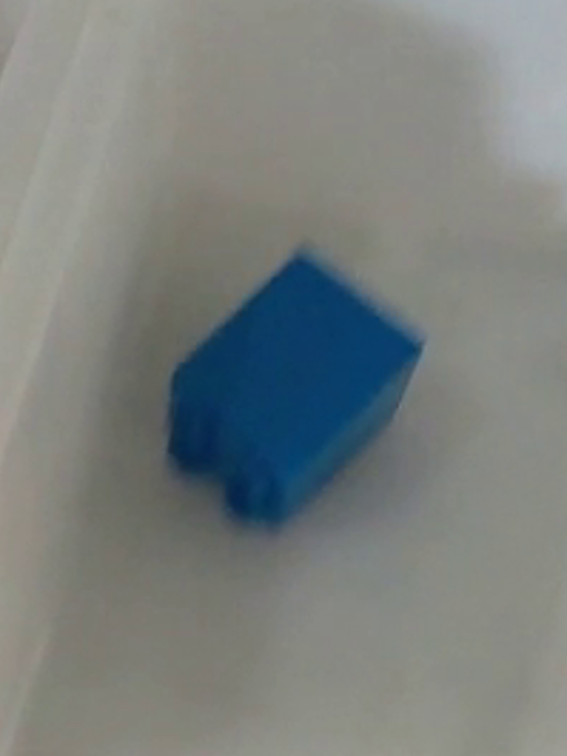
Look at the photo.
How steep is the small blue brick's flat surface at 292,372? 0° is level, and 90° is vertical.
4°
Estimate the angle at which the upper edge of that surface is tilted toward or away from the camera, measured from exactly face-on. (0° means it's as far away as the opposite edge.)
Away from the camera by 27°
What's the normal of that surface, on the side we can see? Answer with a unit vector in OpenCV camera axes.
x=0.12, y=-0.44, z=-0.89
